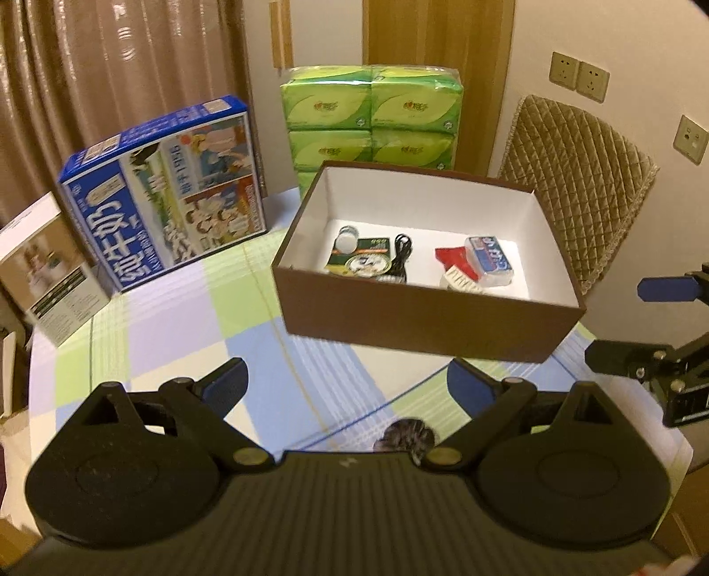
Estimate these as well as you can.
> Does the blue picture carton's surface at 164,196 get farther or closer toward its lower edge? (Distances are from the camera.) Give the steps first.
Normal (right, down, forward): x=0.54, y=0.64, z=-0.55
Result: Farther.
